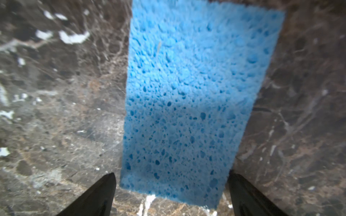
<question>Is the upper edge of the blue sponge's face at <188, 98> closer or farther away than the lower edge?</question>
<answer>Closer.</answer>
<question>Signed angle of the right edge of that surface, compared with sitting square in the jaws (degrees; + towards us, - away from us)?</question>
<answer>6</answer>
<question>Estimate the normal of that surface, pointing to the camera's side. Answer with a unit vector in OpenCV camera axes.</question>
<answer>[-0.08, 0.23, -0.97]</answer>
